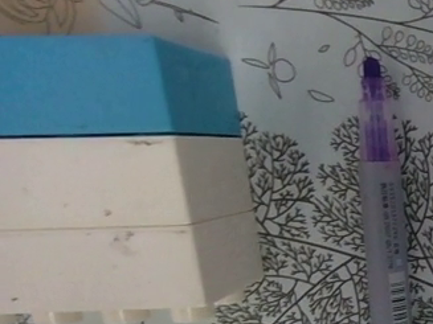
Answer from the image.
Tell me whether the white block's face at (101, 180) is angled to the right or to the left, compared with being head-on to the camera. left
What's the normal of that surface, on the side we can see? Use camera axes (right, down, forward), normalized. x=-0.44, y=0.05, z=-0.90
